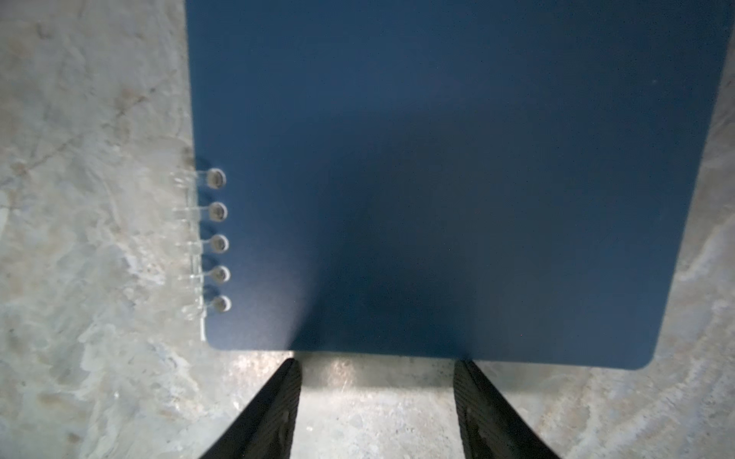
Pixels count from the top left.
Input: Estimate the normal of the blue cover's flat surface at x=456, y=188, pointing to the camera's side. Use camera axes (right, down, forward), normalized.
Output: x=-0.02, y=0.17, z=-0.99
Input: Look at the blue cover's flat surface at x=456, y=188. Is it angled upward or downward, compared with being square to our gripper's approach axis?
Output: up
